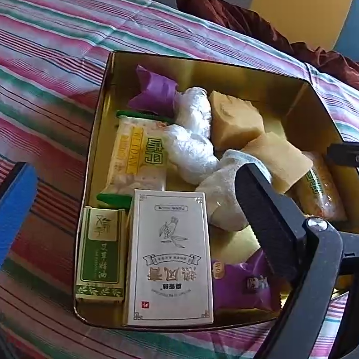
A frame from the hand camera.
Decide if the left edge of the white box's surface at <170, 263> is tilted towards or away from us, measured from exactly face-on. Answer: towards
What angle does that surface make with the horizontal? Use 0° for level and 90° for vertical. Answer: 4°
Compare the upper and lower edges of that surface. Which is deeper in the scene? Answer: upper
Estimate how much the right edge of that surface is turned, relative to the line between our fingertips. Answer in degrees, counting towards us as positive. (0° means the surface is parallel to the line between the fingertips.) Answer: -4
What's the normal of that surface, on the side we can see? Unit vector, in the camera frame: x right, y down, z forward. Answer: x=0.20, y=-0.51, z=-0.84
